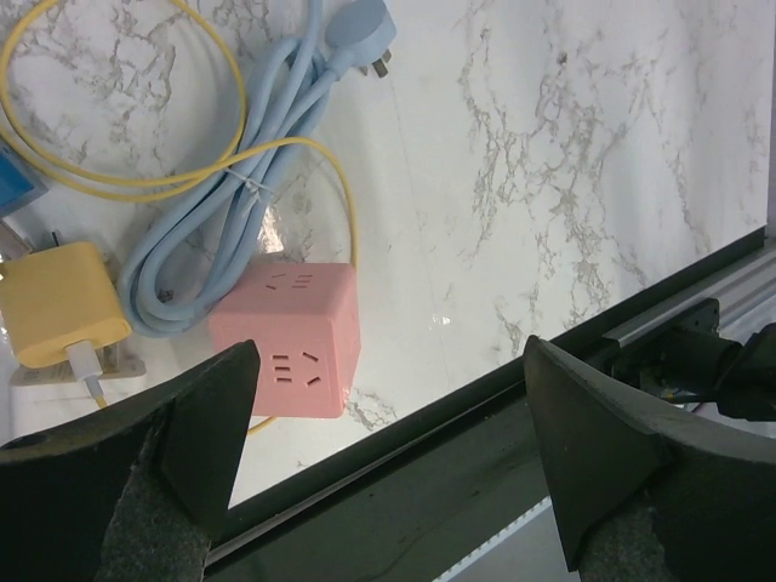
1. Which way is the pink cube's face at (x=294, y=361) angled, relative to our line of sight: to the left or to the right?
to the left
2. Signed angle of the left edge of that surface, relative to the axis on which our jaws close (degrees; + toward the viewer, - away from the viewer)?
-4
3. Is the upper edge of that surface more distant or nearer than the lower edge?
nearer
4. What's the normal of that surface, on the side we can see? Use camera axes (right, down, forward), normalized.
[-0.09, 0.41, -0.91]
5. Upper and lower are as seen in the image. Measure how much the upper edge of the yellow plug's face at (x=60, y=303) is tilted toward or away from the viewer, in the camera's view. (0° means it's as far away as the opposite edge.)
15° away from the viewer
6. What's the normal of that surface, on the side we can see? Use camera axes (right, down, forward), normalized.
[0.41, -0.28, -0.87]
